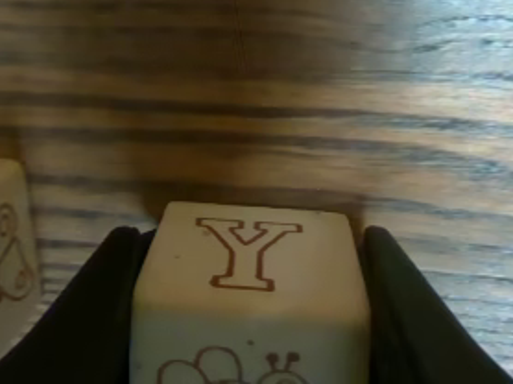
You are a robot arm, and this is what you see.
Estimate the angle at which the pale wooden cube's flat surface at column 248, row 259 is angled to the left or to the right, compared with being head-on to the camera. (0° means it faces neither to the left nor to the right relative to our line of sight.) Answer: 6 degrees right
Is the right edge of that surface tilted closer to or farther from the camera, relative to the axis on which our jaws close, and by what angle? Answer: 2 degrees farther
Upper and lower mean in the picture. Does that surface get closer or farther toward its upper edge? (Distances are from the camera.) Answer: Farther
